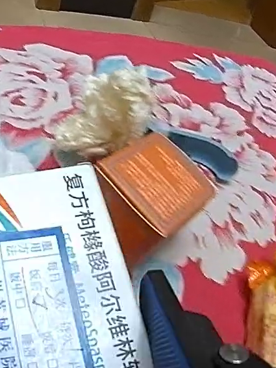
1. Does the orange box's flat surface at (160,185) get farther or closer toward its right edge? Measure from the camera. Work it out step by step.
Normal (right, down, forward): x=0.44, y=-0.56, z=-0.71
Result: Farther
